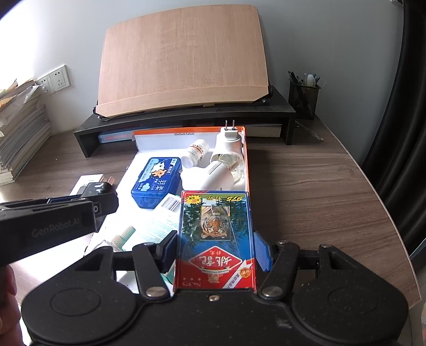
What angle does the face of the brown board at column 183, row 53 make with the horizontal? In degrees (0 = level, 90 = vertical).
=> 56 degrees
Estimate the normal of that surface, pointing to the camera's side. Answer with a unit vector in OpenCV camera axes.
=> (-0.05, 0.12, -0.99)
